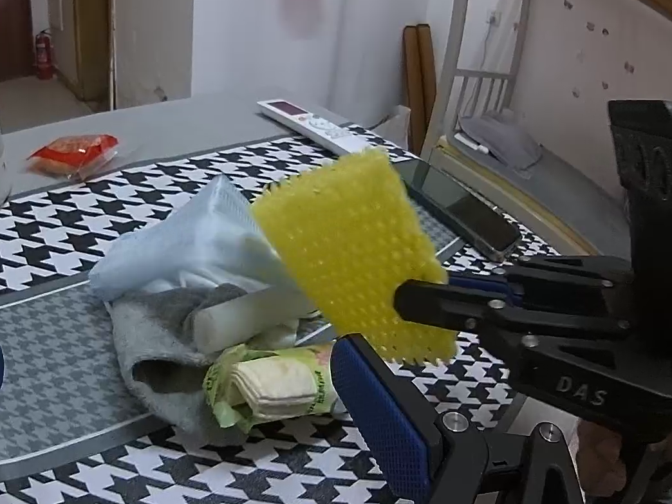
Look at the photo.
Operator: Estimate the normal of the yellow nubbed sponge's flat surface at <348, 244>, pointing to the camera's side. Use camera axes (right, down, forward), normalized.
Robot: x=-0.17, y=0.55, z=-0.82
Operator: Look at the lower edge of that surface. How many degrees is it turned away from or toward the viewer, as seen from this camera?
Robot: 33° away from the viewer.
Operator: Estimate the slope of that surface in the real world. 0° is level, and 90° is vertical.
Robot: 89°.
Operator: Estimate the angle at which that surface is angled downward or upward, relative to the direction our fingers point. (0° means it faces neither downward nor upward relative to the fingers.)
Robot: 20° downward.
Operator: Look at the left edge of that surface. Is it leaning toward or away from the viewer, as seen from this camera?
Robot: Away from the viewer.
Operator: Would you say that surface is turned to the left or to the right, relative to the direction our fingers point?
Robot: To the left.
